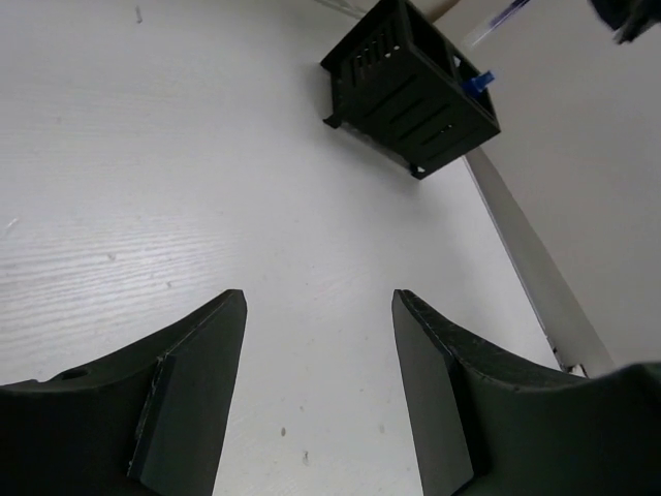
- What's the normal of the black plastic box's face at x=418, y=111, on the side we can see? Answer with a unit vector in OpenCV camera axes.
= (0.04, 0.90, -0.44)
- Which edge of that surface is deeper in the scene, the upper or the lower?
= The lower edge
